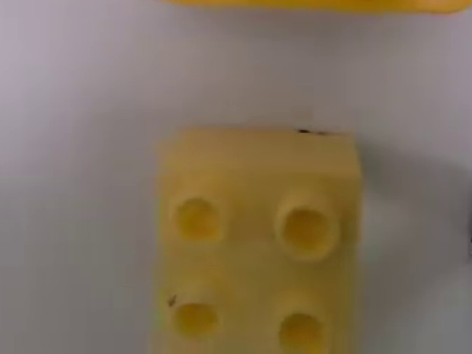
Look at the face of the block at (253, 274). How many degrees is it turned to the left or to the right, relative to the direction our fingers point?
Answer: 7° to the left
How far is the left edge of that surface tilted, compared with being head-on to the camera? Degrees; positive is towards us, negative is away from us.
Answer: -3
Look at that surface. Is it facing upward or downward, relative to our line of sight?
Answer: downward
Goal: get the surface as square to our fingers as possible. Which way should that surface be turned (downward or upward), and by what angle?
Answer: turn it 23° downward
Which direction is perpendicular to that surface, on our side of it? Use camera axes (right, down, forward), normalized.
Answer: [-0.07, 0.32, -0.94]
